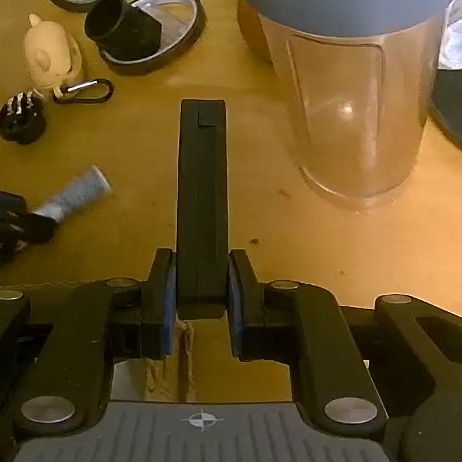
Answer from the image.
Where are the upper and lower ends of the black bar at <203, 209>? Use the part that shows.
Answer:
<205, 99> and <201, 319>
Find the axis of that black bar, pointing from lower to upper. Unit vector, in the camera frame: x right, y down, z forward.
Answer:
[-0.01, -0.92, 0.39]
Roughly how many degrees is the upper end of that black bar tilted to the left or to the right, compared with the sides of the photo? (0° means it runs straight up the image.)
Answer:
Right by 1°
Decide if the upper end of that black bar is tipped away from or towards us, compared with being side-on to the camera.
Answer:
Away
